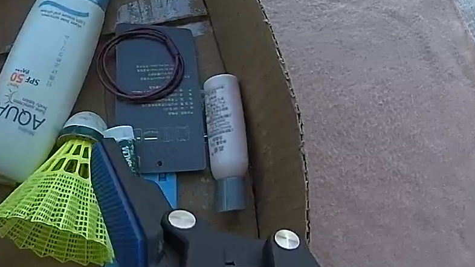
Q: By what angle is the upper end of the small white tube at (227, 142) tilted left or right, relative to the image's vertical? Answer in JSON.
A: {"direction": "left", "degrees": 6}
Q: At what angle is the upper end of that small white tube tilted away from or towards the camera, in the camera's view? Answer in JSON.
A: {"direction": "away", "degrees": 12}
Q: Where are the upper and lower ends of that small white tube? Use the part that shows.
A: (217, 75) and (232, 211)
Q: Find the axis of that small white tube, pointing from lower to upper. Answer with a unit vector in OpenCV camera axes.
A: (-0.16, -0.96, 0.22)
